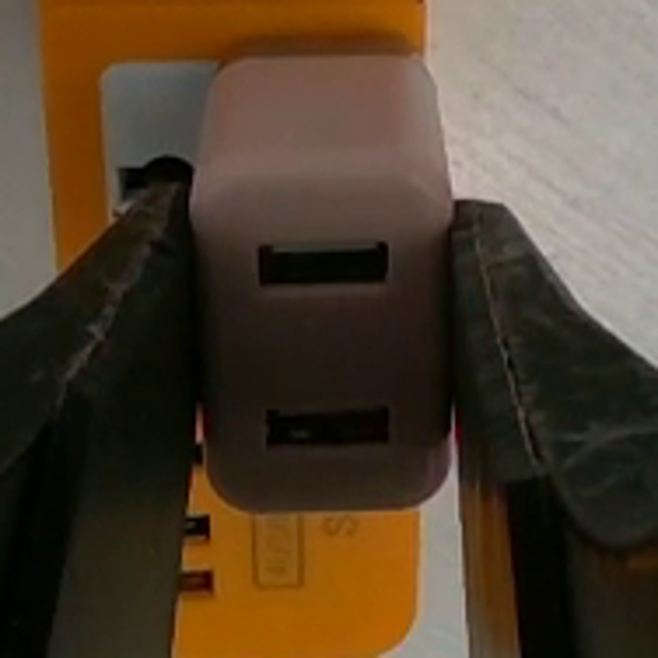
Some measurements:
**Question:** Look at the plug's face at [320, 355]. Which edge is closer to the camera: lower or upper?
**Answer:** the upper edge

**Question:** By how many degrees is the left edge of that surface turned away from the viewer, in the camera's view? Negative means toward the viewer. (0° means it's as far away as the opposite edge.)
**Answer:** 2

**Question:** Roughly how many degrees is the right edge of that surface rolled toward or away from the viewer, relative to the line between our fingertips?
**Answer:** away from the viewer by 1 deg

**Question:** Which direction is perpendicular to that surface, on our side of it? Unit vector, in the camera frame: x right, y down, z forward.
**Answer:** x=-0.02, y=0.47, z=-0.88

